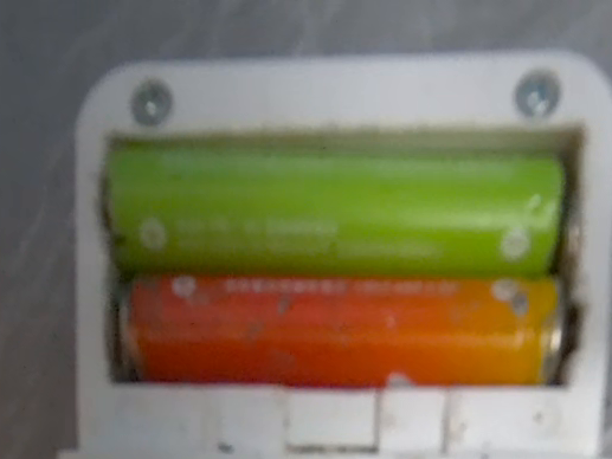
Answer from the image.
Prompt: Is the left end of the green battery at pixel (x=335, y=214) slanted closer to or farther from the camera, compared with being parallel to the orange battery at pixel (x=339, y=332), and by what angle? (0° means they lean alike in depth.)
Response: Farther from the camera by 1°.

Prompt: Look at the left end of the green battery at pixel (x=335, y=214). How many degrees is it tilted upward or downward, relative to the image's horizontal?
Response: Upward by 2°.

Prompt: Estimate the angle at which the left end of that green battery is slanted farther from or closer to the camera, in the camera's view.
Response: Farther from the camera by 4°.

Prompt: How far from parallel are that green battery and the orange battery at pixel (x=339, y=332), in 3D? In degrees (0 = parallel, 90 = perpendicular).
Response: 3°.

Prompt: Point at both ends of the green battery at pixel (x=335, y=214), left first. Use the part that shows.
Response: (x=106, y=208) and (x=565, y=221)

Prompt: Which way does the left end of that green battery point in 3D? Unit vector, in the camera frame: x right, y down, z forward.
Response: (-0.99, -0.02, 0.10)

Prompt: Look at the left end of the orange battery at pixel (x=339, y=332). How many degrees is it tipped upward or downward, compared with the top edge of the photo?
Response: Downward by 1°.

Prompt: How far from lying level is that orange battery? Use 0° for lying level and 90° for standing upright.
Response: 15°.

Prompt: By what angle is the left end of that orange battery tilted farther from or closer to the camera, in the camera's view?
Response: Farther from the camera by 3°.

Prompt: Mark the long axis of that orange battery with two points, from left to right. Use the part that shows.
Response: (x=119, y=335) and (x=563, y=329)

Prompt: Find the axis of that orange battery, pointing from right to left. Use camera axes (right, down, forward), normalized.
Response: (-1.00, 0.02, 0.09)

